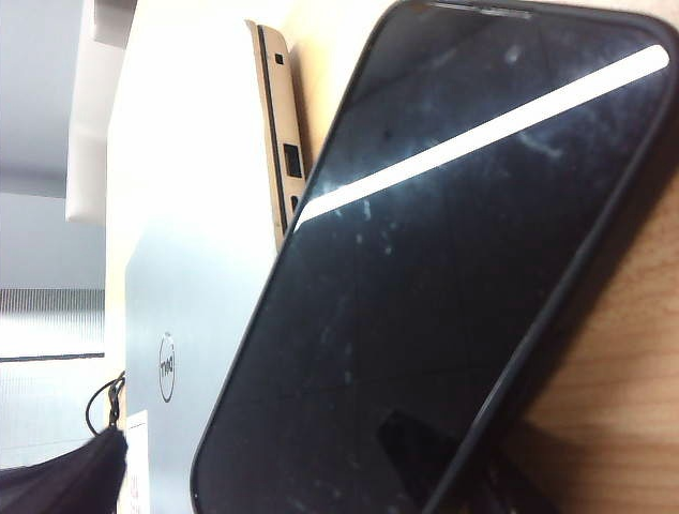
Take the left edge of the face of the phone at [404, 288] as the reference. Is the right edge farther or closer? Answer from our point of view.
closer
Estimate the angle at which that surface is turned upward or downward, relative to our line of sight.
7° upward
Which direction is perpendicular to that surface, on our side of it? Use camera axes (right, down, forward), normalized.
(-0.80, -0.13, -0.59)
